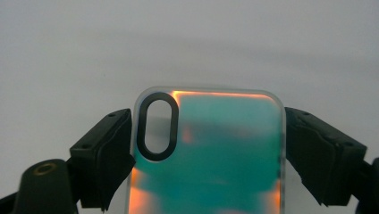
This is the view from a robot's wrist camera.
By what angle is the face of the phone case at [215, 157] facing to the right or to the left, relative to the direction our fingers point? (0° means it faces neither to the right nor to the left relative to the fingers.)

To the left by 1 degree

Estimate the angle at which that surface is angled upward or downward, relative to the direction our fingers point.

Upward by 20 degrees

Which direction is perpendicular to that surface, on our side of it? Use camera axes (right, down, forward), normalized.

x=-0.01, y=-0.04, z=-1.00

